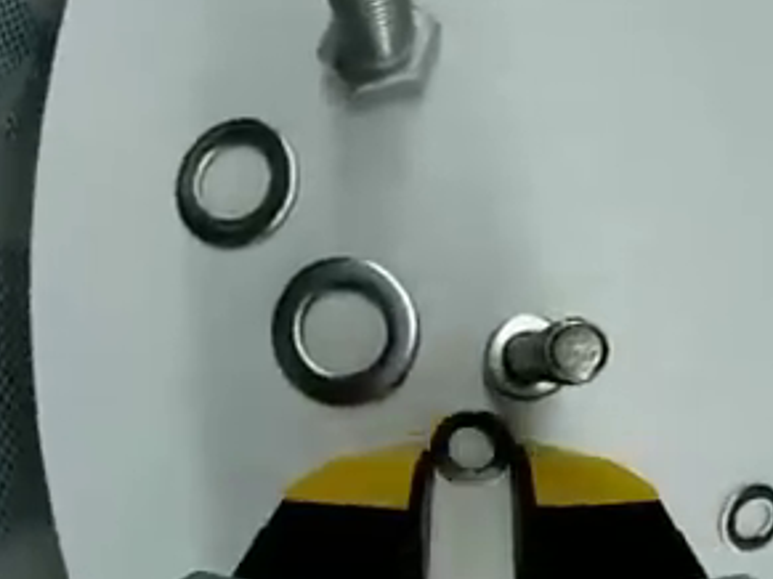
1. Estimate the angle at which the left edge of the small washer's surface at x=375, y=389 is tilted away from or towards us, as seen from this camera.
Away by 8°.
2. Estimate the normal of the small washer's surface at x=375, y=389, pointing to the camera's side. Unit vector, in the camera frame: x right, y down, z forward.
[-0.11, -0.13, -0.99]
